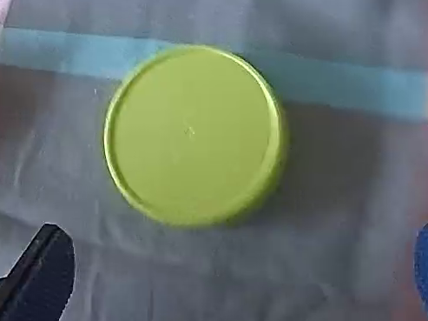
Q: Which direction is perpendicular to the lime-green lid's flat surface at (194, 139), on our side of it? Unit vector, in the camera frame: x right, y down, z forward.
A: (-0.23, -0.15, -0.96)
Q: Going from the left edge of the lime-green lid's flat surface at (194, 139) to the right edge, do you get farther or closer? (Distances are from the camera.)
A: Closer
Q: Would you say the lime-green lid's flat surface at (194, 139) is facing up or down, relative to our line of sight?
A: Up
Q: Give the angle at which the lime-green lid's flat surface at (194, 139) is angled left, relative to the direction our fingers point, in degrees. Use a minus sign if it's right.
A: 12
